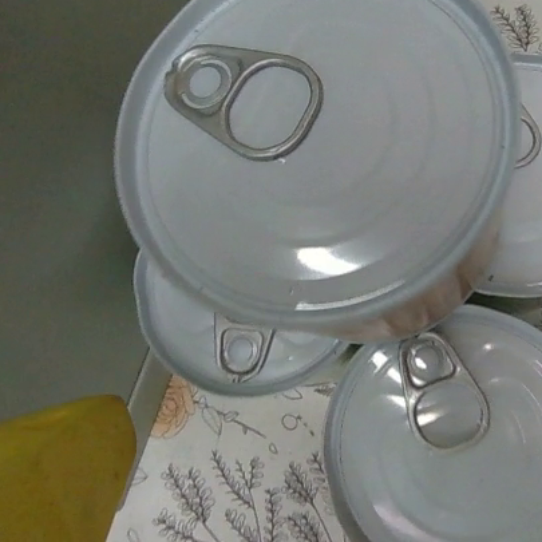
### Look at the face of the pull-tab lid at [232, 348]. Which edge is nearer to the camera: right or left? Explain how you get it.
Normal (right, down, forward): (-0.26, -0.03, -0.96)
Result: The right edge.

